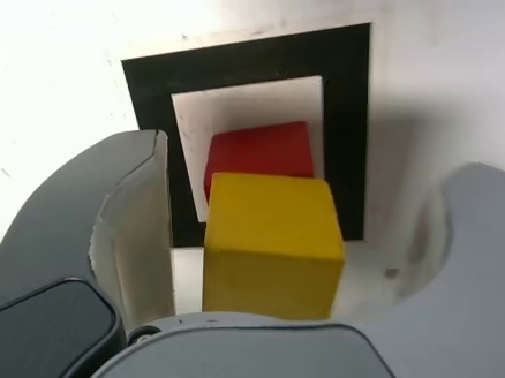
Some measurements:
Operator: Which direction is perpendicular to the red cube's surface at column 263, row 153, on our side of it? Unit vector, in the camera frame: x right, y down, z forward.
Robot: [-0.14, -0.81, -0.57]
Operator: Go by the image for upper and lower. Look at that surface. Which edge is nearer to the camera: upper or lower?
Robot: lower
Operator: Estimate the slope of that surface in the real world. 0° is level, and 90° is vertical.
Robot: 90°
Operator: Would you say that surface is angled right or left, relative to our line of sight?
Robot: left
